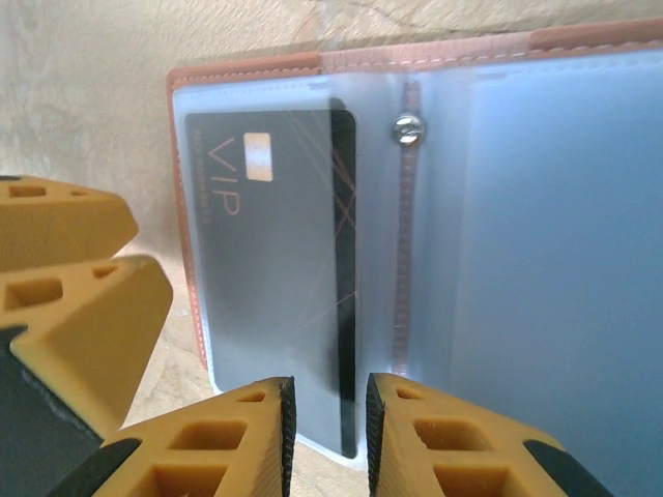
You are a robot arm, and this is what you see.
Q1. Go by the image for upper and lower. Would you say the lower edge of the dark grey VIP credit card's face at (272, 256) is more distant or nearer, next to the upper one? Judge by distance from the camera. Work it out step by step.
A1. Normal (right, down, forward): x=-0.58, y=0.28, z=-0.76
Result: More distant.

